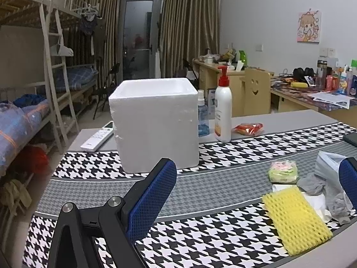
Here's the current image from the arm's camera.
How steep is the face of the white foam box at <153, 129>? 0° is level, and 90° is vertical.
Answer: 90°
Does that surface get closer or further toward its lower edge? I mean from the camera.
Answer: Further
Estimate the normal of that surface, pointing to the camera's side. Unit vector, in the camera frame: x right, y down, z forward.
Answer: [0.11, 0.42, -0.90]
